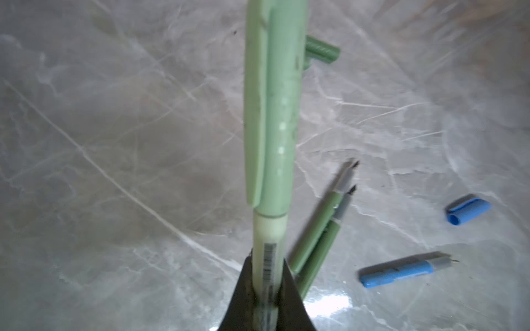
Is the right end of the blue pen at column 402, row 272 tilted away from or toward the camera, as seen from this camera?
Away from the camera
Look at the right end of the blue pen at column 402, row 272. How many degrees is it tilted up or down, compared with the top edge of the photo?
15° up
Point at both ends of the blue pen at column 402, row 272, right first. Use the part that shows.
column 451, row 259 and column 361, row 283
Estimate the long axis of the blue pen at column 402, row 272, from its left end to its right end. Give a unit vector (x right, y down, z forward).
x=0.97, y=-0.07, z=0.24
